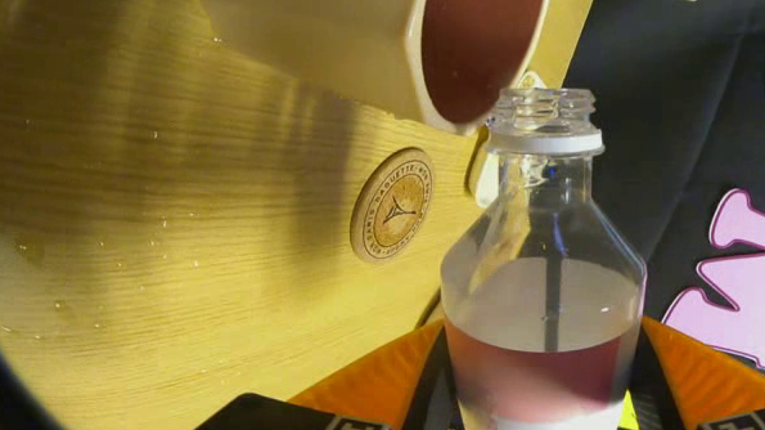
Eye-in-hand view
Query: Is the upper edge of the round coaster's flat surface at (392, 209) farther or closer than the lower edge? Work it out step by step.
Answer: Normal (right, down, forward): x=0.77, y=0.31, z=-0.55
Result: closer
